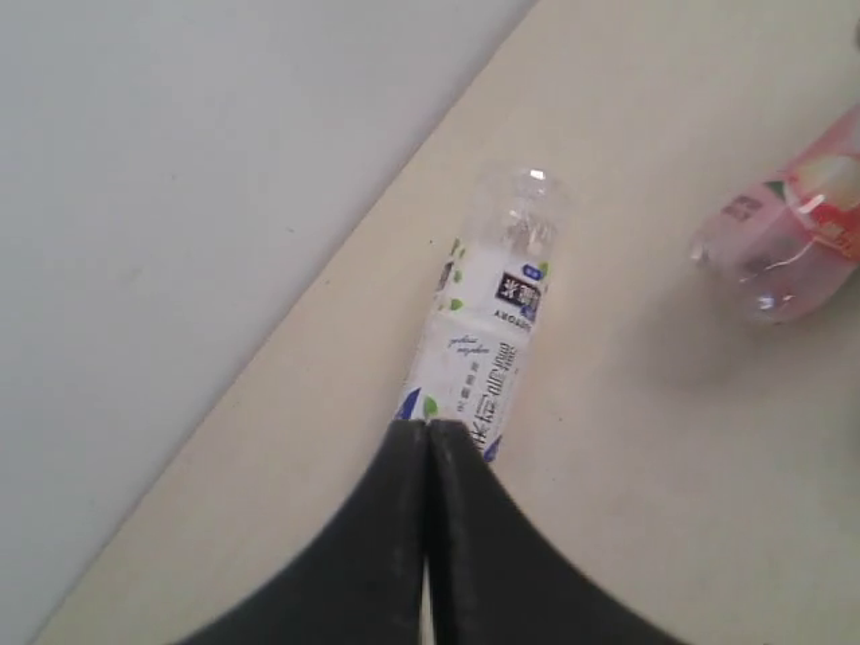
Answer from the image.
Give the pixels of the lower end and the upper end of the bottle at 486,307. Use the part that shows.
444,446 and 529,167
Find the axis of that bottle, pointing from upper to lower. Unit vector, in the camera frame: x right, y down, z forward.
(-0.30, 0.94, -0.18)
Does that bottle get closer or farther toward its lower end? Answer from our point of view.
Closer.
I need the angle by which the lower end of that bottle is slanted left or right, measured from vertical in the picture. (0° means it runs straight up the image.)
Left by 17 degrees.
